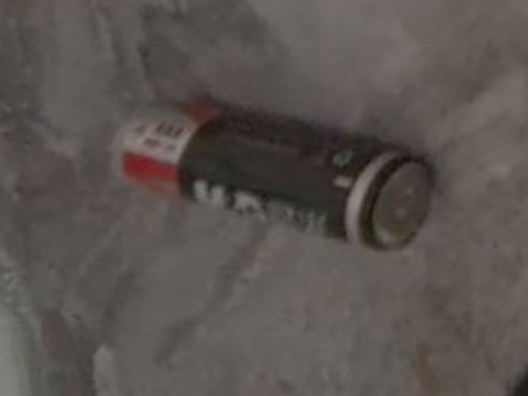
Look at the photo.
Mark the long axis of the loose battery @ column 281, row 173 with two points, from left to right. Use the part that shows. column 119, row 130 and column 429, row 213
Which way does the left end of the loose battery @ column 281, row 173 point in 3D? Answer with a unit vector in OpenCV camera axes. (-0.69, -0.27, 0.67)
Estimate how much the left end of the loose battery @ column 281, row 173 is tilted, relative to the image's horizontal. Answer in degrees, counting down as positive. -15
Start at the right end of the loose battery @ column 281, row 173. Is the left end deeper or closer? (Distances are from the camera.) deeper
